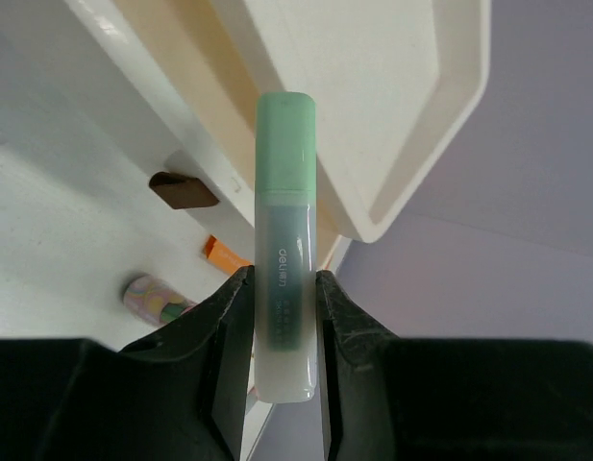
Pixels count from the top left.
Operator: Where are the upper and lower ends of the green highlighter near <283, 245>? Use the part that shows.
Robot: <284, 92> and <283, 402>
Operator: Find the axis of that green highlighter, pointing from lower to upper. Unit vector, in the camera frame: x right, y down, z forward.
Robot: (0.01, -1.00, 0.01)
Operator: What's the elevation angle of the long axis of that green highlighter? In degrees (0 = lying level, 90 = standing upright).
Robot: 14 deg
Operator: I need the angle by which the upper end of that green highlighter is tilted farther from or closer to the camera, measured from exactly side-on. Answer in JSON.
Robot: {"direction": "closer", "degrees": 2}
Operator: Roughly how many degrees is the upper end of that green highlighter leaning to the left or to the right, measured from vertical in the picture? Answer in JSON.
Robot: {"direction": "none", "degrees": 0}
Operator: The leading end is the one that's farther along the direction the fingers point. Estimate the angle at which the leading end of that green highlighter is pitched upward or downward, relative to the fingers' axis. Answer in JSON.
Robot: {"direction": "up", "degrees": 39}
